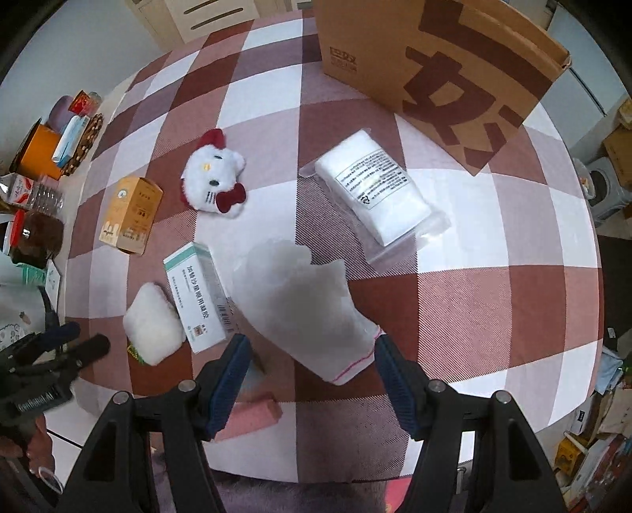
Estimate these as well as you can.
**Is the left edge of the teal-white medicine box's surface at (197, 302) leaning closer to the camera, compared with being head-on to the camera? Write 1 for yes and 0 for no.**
0

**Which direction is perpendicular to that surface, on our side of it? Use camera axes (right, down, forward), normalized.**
x=-0.10, y=-0.20, z=-0.97

